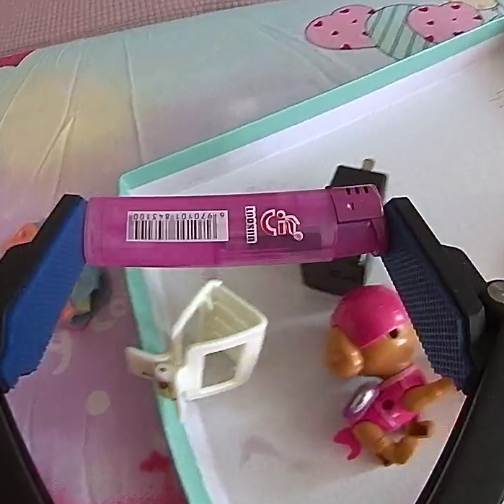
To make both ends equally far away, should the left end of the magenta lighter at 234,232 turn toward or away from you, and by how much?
turn it 1° away from me
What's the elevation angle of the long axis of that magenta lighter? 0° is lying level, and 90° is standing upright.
10°
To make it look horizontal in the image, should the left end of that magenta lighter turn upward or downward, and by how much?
turn it 4° upward
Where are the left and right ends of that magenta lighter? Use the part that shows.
80,236 and 386,216
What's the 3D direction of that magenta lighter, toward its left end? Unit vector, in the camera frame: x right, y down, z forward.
[-1.00, 0.07, -0.05]
